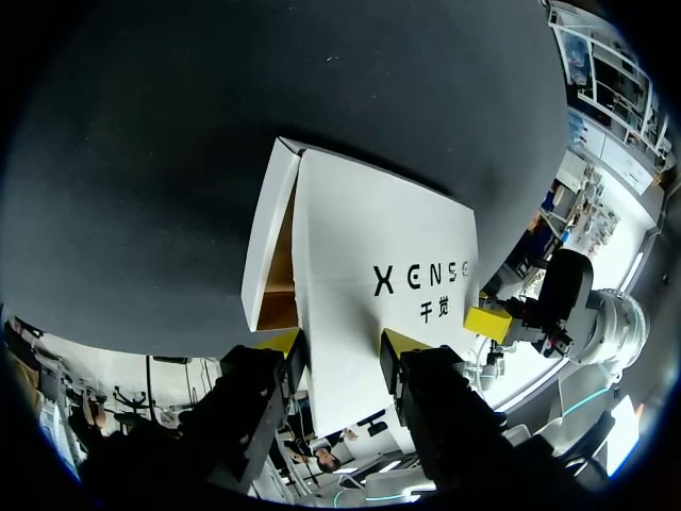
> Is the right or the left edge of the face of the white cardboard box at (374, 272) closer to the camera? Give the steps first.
Normal (right, down, forward): (0.59, 0.04, -0.81)
Result: left
